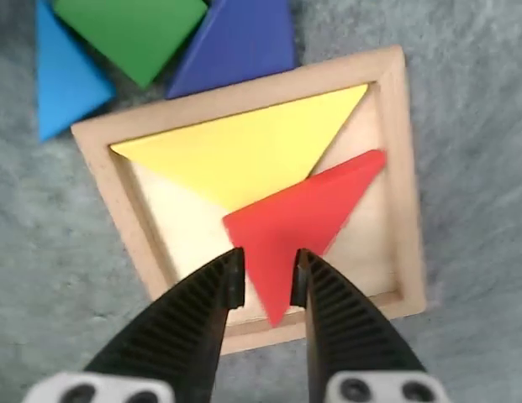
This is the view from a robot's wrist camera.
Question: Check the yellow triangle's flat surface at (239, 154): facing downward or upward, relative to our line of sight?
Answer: down

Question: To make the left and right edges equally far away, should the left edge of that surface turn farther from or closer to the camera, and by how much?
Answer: turn it farther from the camera by 2°

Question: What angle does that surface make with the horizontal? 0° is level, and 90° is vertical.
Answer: 5°

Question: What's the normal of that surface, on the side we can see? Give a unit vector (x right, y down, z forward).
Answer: x=0.09, y=0.45, z=-0.89

